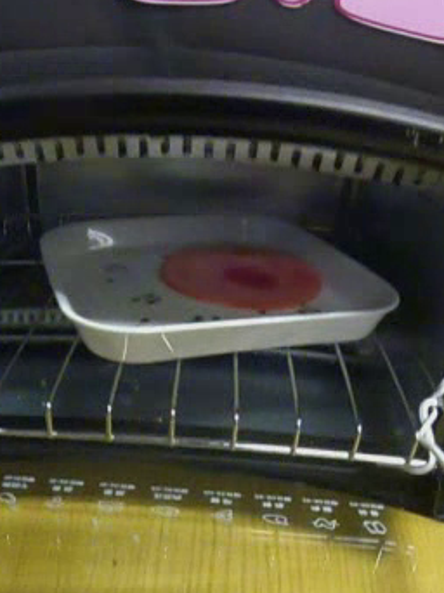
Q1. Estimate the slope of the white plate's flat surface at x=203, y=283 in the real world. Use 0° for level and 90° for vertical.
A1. 2°

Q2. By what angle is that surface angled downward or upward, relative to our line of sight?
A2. up by 63°

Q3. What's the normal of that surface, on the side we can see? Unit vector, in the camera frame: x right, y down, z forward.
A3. x=0.05, y=-0.88, z=-0.48

